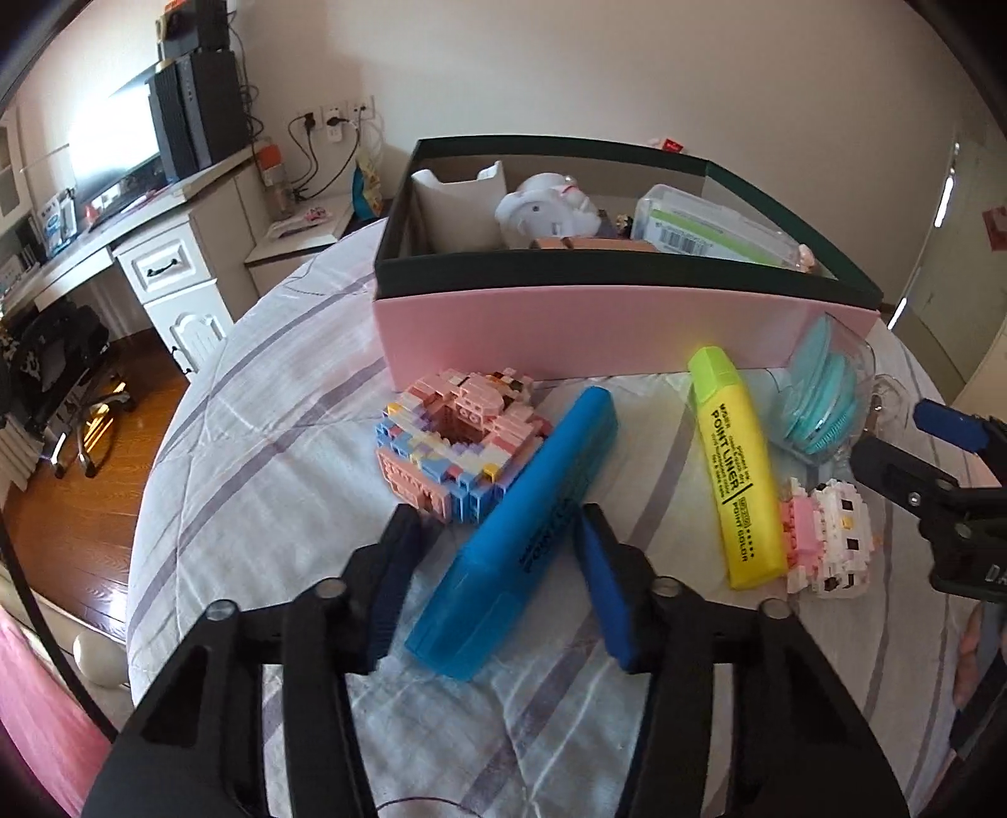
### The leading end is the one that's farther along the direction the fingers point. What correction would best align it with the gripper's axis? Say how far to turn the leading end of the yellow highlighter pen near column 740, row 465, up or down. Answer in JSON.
{"turn": "down", "degrees": 37}

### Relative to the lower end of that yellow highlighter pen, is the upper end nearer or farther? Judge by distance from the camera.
Farther.

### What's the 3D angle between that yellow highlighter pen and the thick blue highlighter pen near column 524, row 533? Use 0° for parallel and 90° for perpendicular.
25°.

